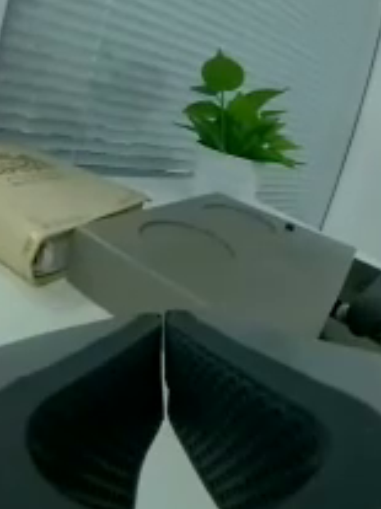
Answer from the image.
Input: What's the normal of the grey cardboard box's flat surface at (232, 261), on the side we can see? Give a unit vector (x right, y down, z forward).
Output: [0.25, -0.88, -0.41]
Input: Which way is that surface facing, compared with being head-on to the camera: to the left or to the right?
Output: Right
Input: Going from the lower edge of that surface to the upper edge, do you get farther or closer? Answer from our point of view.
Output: Farther
